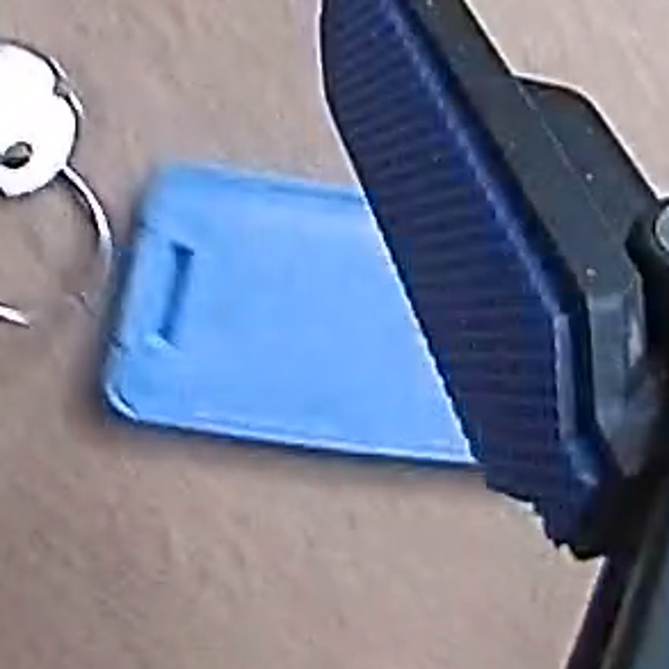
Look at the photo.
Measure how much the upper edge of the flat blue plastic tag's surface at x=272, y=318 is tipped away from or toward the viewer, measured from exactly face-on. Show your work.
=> Normal (right, down, forward): x=0.17, y=0.12, z=-0.98
Result: 6° toward the viewer
